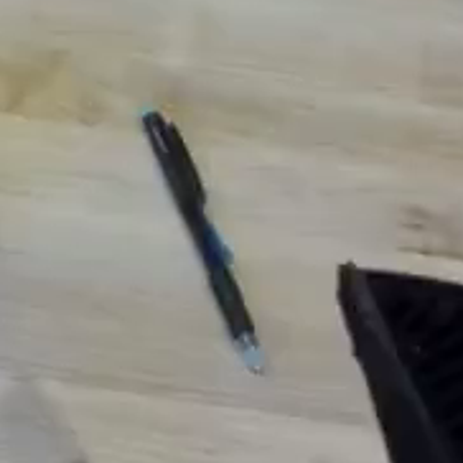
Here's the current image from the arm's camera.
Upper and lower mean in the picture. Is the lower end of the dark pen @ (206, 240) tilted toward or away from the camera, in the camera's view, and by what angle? 21 degrees toward
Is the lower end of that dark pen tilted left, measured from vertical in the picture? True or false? false
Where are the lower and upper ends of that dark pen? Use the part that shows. (259, 373) and (154, 109)
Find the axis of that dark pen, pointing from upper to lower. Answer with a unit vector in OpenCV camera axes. x=0.35, y=0.87, z=-0.35
